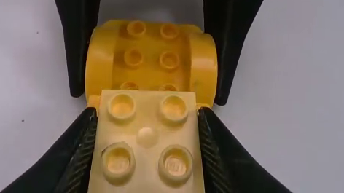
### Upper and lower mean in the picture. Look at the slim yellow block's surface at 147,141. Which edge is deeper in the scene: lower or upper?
The upper edge.

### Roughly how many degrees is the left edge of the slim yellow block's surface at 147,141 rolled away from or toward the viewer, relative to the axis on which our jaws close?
3° toward the viewer.

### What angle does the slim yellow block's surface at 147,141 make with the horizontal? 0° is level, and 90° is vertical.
2°.

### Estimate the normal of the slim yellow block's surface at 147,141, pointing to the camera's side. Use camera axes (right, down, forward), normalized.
(0.13, -0.35, -0.93)

